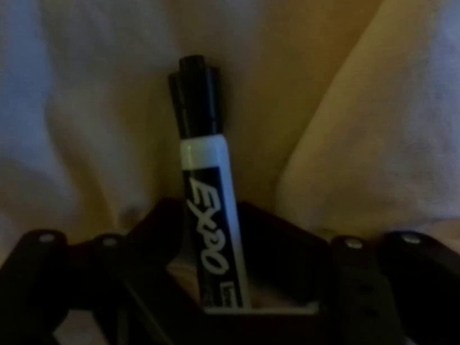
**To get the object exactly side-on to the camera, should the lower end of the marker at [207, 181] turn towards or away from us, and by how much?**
turn it 6 degrees towards us

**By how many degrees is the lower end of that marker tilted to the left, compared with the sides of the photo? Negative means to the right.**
-8

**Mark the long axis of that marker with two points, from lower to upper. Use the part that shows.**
[227, 314] and [189, 56]

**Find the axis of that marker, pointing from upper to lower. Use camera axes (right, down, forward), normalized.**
x=0.14, y=0.99, z=0.07

